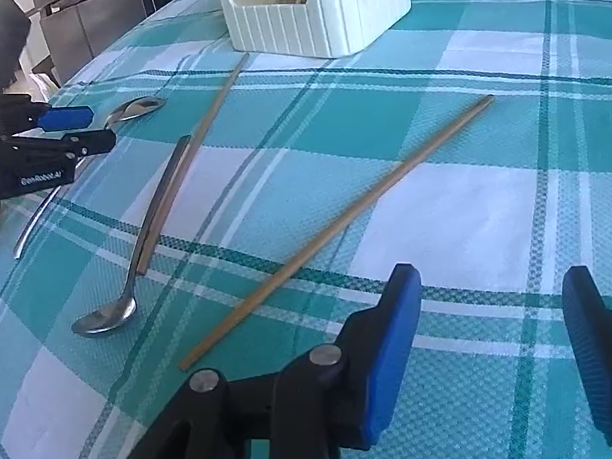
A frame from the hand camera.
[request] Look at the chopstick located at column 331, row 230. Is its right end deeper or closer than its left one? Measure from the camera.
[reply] deeper
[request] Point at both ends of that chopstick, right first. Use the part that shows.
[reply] column 492, row 95 and column 181, row 369
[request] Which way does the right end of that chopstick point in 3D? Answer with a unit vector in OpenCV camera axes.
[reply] [0.75, -0.62, 0.24]
